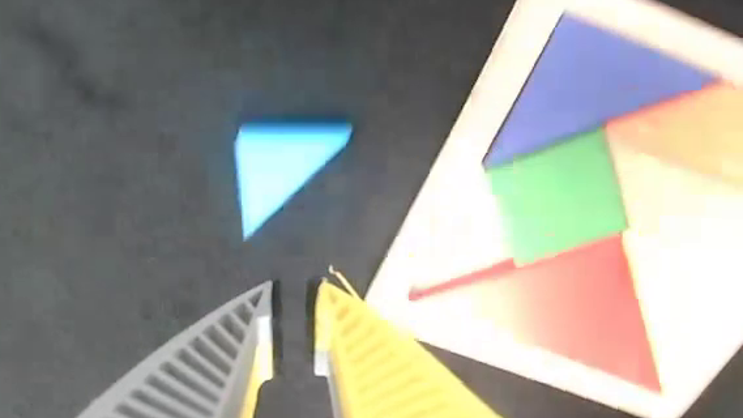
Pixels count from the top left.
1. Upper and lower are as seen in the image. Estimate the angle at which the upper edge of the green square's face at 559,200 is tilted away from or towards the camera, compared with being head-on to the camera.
26 degrees towards
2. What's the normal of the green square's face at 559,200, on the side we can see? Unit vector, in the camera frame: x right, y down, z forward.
x=0.01, y=0.43, z=-0.90
